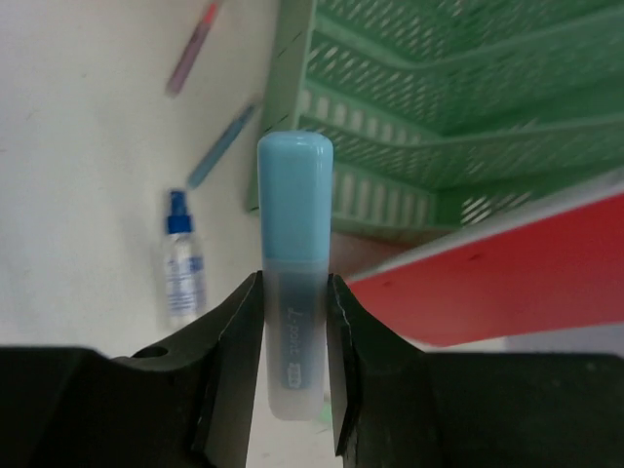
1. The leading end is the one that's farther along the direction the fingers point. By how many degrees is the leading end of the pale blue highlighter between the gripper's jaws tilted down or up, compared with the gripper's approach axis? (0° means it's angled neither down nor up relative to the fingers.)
Up by 65 deg.
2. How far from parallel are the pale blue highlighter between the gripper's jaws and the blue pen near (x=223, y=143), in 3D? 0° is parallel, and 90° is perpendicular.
54 deg.
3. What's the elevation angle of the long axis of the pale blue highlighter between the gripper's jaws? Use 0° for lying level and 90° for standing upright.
25 deg.
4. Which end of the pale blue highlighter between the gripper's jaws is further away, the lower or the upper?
Lower.
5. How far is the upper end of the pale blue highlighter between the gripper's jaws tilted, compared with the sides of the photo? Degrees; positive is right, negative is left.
0
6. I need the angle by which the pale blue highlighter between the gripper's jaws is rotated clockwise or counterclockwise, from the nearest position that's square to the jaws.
Clockwise by 1 deg.
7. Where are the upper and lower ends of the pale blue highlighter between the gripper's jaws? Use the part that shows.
(x=295, y=131) and (x=296, y=419)
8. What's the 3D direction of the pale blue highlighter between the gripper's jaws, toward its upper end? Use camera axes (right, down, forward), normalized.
x=0.02, y=-0.91, z=-0.43
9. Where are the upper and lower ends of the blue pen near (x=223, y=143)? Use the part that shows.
(x=258, y=99) and (x=188, y=187)
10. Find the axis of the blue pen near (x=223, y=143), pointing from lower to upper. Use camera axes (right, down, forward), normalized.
x=0.50, y=-0.80, z=0.33
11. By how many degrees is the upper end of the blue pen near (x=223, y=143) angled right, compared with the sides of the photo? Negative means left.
38
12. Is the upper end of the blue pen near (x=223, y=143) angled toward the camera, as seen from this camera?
No.
